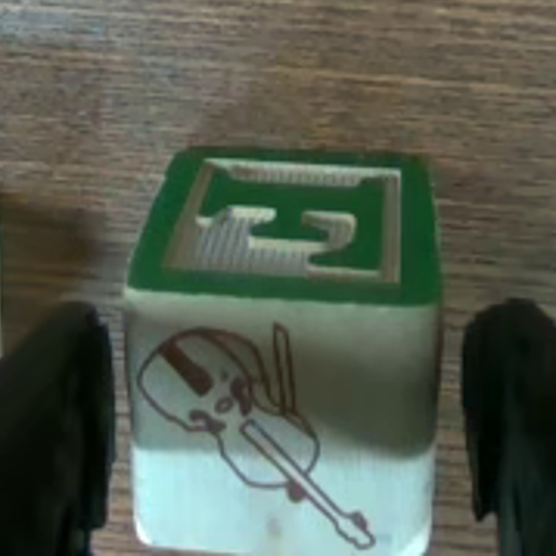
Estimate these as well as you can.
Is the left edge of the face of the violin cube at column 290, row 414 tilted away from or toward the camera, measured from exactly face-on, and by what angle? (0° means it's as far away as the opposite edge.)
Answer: 2° away
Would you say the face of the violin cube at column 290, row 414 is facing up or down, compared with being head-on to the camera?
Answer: down
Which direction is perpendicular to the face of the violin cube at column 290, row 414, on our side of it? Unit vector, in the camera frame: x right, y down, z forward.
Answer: x=-0.05, y=0.45, z=-0.89
